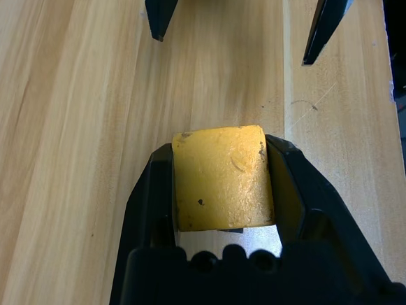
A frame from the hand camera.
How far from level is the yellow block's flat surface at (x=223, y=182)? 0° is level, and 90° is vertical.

3 degrees

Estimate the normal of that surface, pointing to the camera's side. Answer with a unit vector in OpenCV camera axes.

[-0.05, -0.15, -0.99]

